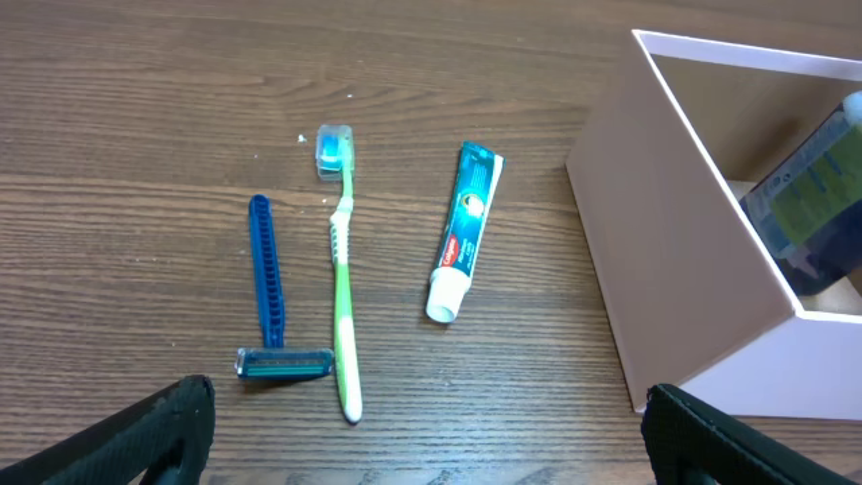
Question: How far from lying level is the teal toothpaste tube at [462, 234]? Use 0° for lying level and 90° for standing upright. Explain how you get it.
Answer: Ends: upper [485, 145]; lower [440, 322]
Axis, lower to upper (right, down, forward): [0.23, -0.72, 0.66]
Up: [0.14, -0.61, -0.78]
Result: 3 degrees

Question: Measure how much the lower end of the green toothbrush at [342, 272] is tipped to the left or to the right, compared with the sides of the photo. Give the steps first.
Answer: Ends: lower [348, 424]; upper [338, 125]
Result: 2 degrees right

